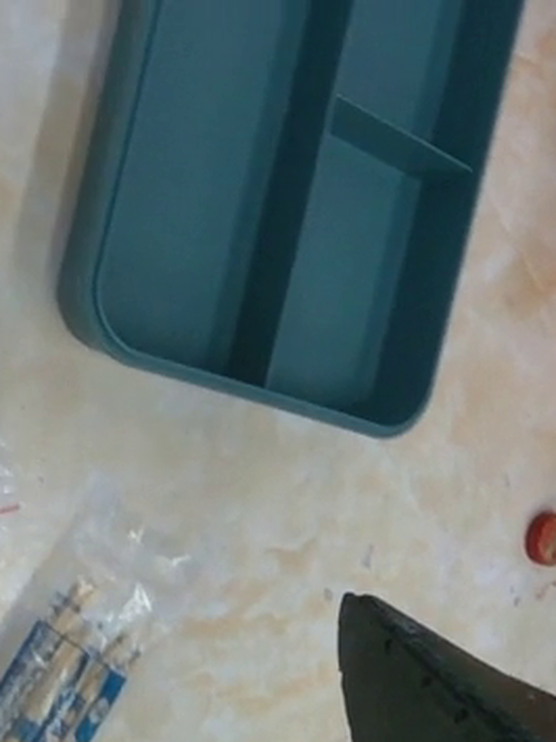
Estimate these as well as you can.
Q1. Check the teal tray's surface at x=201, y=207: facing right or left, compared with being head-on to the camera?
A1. right

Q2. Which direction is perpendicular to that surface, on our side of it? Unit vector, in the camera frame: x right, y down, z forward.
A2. x=0.64, y=0.03, z=-0.77

